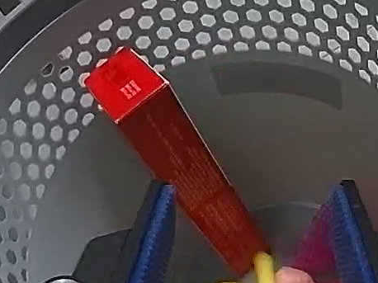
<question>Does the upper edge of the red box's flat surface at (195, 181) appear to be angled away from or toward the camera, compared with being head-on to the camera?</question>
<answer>toward the camera</answer>
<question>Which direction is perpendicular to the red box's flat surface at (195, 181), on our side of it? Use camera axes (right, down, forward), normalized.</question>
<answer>x=0.47, y=0.53, z=-0.71</answer>
